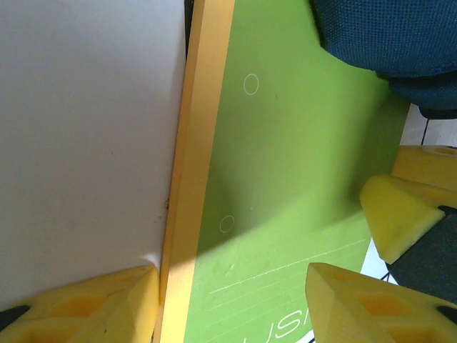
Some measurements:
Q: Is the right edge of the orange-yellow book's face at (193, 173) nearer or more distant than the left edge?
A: More distant
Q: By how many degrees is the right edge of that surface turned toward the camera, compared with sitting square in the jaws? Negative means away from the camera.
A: -38
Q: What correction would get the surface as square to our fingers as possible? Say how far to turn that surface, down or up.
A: Turn it 5° down
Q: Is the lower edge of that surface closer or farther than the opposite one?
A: Farther
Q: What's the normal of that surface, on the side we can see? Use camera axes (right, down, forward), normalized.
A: [0.61, 0.29, -0.74]
